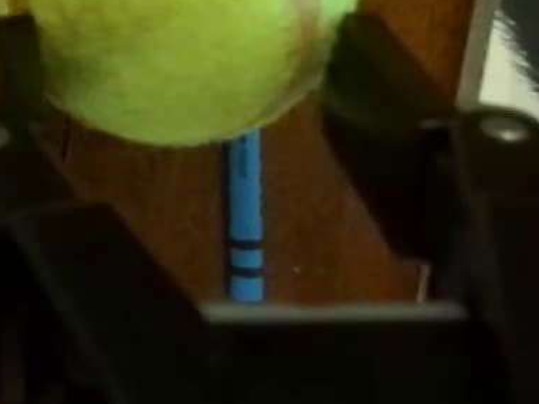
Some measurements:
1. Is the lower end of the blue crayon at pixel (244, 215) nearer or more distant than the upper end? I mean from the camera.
More distant.
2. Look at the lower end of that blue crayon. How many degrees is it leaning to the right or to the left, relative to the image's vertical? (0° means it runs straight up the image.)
Right by 1°.
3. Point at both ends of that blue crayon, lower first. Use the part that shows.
(246, 303) and (243, 130)
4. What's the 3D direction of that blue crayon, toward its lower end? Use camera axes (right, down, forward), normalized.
[-0.01, 0.97, 0.24]
